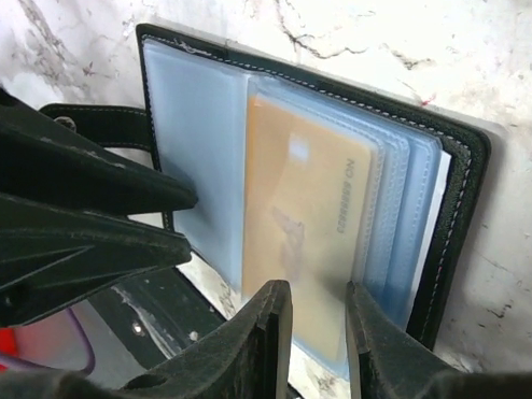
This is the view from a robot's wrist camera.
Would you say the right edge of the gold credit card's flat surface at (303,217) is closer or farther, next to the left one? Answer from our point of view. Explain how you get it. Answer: Normal (right, down, forward): (-0.76, 0.29, -0.59)
Result: Closer.
